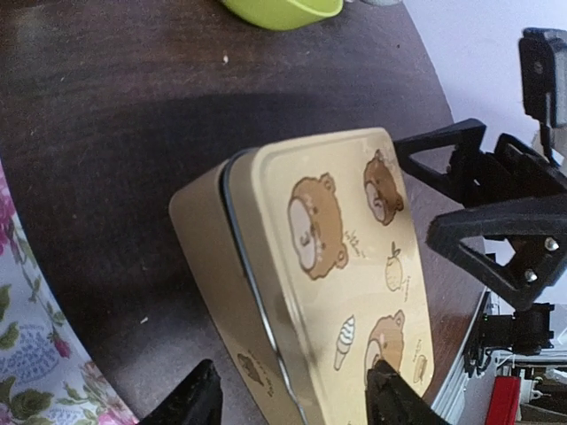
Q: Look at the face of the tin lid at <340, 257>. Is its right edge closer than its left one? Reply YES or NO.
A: NO
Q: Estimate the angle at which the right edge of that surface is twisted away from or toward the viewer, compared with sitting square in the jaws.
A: 45° away from the viewer.
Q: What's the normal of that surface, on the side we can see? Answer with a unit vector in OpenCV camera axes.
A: x=0.68, y=-0.09, z=-0.73
